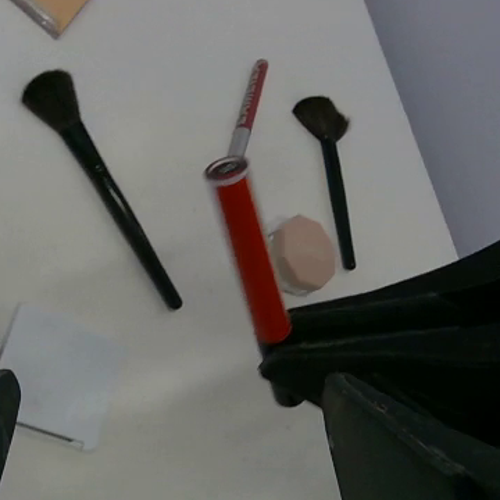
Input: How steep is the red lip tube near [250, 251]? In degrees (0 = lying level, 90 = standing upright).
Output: 31°.
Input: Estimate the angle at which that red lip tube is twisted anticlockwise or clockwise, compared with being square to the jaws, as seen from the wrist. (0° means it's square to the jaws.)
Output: Anticlockwise by 17°.
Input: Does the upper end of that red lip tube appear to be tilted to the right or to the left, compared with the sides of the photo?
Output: Left.
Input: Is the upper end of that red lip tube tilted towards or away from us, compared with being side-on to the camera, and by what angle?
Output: Towards by 39°.
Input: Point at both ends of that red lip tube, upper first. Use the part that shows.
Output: [224, 157] and [276, 343]
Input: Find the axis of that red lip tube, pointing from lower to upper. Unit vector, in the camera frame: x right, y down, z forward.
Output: x=-0.22, y=-0.77, z=-0.61
